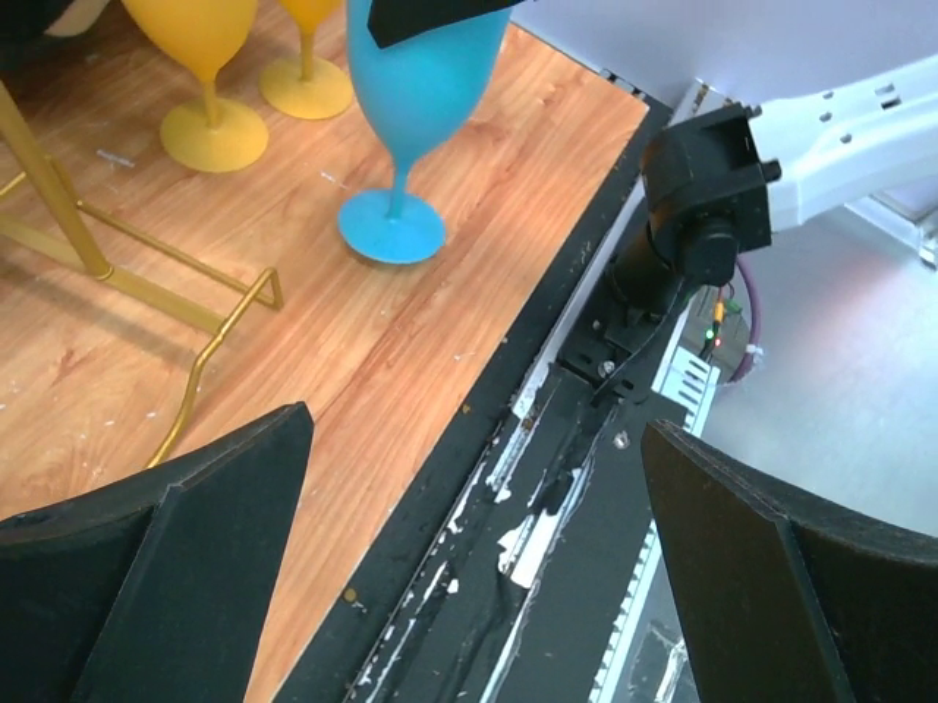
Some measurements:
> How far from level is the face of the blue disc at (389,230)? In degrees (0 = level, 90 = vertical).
3°
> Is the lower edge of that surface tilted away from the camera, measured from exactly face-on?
no
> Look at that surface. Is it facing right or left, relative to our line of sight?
right
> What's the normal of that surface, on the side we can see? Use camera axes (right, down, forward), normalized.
(0.28, -0.40, -0.87)
